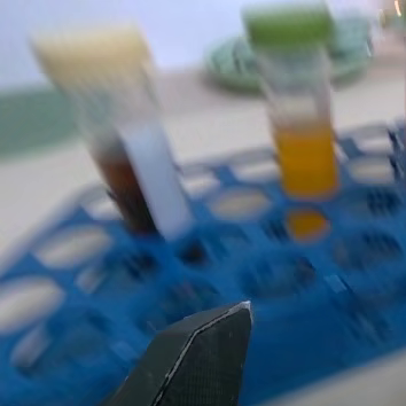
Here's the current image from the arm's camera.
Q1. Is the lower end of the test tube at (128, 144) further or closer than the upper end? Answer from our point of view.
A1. Further.

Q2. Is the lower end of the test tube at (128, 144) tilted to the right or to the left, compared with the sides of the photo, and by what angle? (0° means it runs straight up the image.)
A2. Right by 22°.

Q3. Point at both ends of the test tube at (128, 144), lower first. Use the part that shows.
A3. (167, 241) and (82, 30)

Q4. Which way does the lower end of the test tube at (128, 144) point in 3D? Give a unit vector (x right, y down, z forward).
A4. x=0.25, y=0.86, z=0.45

